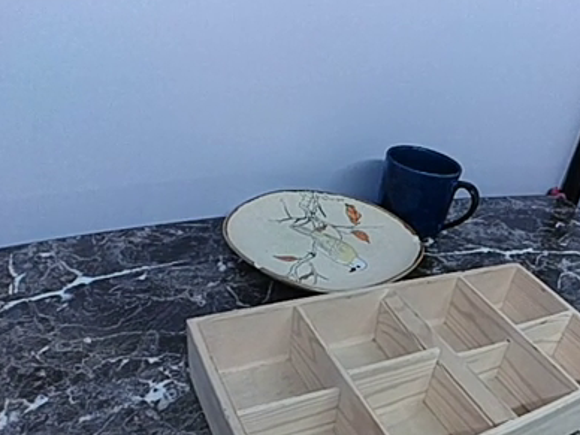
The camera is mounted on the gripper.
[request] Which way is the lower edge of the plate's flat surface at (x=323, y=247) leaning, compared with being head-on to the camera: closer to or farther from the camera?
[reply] Closer to the camera.
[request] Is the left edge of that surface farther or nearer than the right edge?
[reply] Nearer.
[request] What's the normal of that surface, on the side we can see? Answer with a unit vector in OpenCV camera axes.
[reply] [0.09, -0.88, -0.46]
